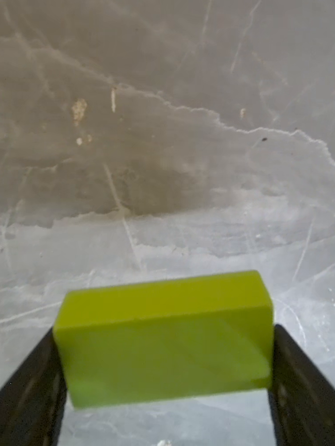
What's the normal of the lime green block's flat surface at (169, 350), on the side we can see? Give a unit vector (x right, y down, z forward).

[-0.01, 0.42, -0.91]

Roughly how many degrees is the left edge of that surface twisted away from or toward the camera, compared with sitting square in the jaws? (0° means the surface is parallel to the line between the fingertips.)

Away from the camera by 1°

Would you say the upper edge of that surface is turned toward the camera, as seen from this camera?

Yes

